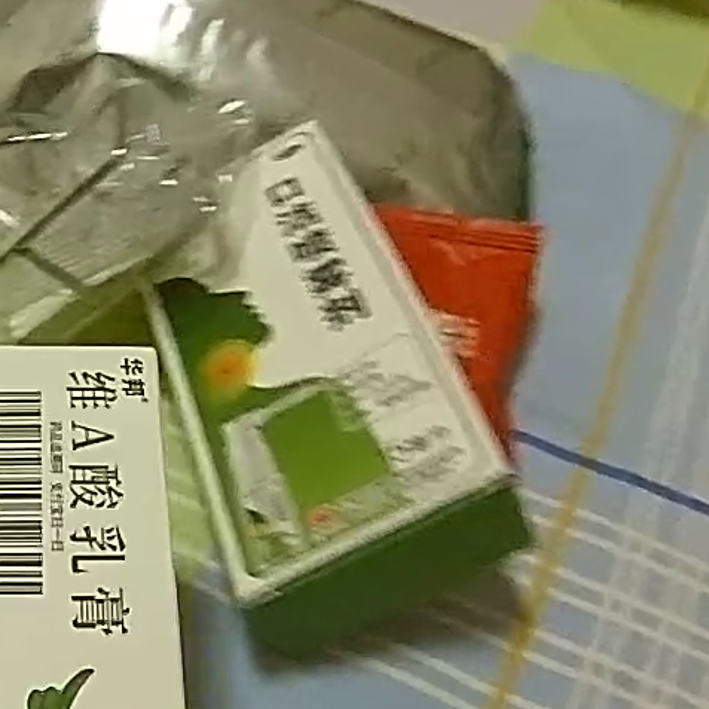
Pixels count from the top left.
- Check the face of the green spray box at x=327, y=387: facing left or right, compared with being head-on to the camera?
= Left
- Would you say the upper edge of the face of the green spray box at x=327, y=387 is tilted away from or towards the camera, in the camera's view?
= Away
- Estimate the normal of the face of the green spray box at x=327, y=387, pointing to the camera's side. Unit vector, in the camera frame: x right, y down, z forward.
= [-0.32, -0.55, -0.77]
